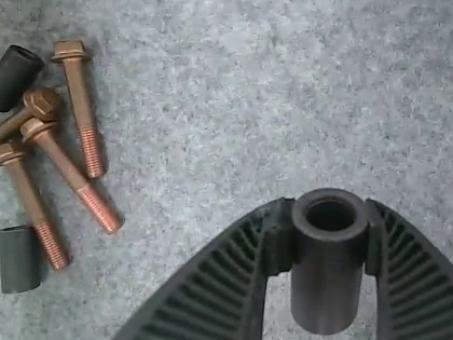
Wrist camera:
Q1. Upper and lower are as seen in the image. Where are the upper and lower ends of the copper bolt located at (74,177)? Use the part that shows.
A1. (29,120) and (117,230)

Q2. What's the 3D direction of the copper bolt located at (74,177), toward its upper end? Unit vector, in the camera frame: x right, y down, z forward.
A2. [-0.60, -0.80, 0.04]

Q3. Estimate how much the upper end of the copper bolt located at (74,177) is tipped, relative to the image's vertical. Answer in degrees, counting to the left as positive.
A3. 38

